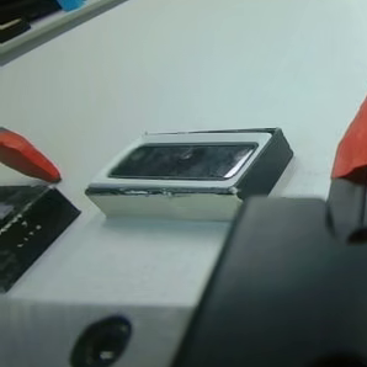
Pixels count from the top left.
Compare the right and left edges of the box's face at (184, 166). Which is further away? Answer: The left edge.
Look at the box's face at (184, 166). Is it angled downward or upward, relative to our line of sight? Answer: Upward.
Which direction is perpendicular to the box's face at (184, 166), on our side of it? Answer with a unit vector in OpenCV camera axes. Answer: x=-0.51, y=-0.69, z=-0.52
